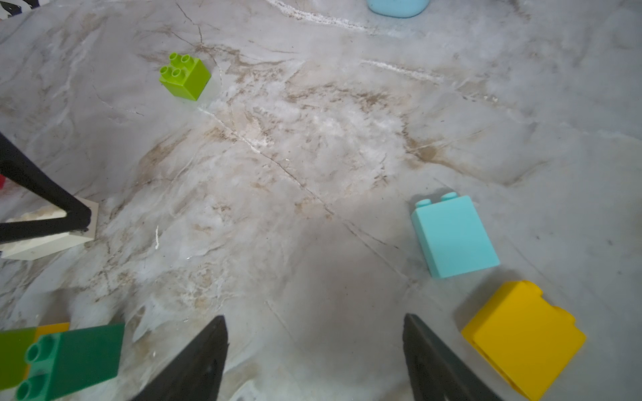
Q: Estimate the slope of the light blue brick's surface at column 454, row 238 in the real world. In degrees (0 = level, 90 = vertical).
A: 1°
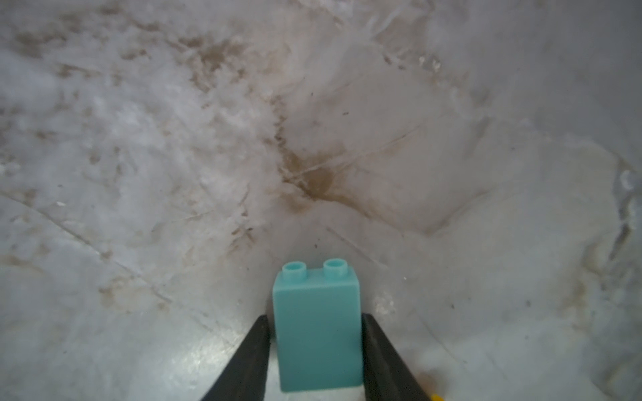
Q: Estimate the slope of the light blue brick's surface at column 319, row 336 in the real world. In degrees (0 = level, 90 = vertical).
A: 2°
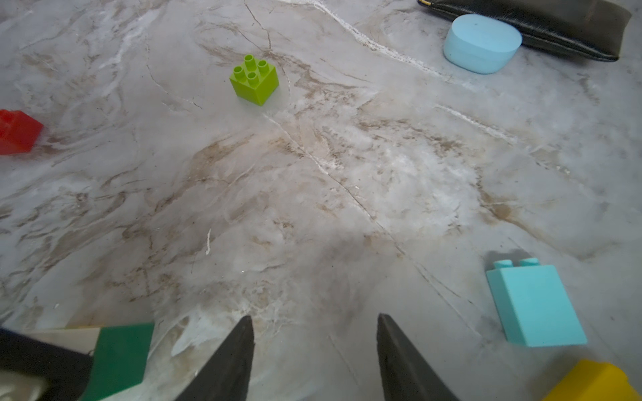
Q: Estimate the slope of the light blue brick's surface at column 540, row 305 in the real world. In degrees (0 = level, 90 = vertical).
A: 0°
